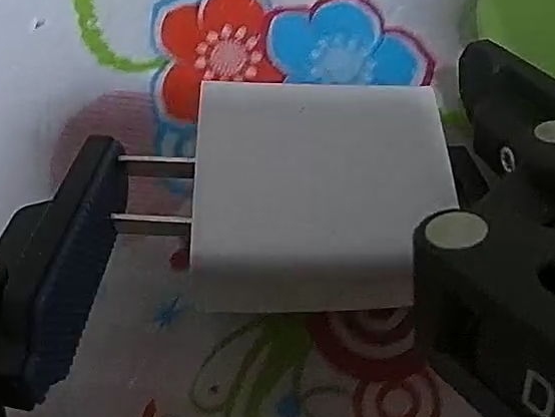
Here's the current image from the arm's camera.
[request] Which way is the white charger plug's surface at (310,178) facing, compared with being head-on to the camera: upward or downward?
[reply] up
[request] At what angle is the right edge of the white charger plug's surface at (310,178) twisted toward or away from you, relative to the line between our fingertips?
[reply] away by 1°
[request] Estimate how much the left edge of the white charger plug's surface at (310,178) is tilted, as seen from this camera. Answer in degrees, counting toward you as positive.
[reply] 5
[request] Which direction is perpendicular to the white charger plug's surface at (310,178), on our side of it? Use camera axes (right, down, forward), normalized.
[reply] (0.04, -0.34, -0.94)
